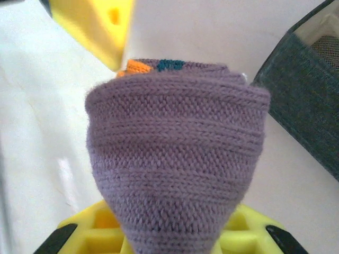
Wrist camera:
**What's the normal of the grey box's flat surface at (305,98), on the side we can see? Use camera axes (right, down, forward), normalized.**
(-0.81, 0.56, -0.17)

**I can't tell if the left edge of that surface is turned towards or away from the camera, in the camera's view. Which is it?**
Away.

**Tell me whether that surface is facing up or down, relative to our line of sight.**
Down.

